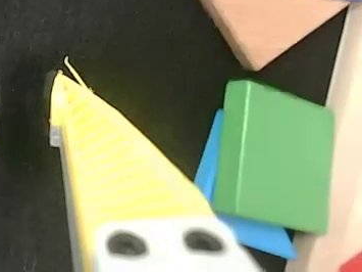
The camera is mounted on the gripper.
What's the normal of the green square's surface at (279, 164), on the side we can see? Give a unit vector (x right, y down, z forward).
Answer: [0.56, 0.09, -0.83]
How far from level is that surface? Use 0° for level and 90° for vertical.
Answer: 14°
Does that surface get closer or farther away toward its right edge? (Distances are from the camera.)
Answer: Farther away
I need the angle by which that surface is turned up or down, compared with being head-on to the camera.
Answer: Down by 9°
